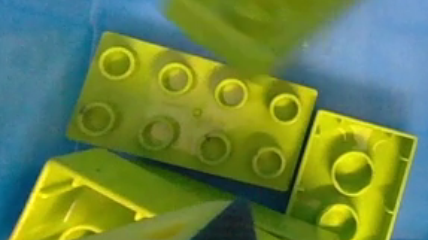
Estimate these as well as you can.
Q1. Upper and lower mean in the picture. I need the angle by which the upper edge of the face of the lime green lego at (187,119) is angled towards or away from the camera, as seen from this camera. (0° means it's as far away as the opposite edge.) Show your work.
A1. Normal (right, down, forward): x=-0.14, y=0.02, z=-0.99
Result: Towards the camera by 1 degree.

